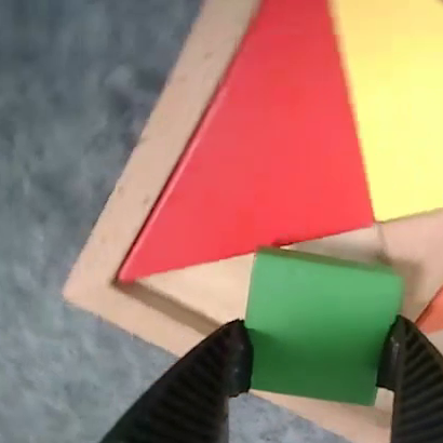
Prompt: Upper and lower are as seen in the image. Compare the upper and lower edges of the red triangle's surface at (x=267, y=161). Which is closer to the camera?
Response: Upper

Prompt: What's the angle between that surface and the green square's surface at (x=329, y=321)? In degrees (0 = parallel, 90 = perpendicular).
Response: 10 degrees

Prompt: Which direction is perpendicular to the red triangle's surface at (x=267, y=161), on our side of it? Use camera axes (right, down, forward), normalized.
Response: x=-0.11, y=0.26, z=-0.96

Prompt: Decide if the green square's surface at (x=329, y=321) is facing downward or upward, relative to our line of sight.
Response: Down

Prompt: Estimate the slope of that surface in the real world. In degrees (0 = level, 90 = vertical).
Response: 11 degrees

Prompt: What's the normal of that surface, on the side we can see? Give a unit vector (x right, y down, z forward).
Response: x=-0.10, y=0.09, z=-0.99

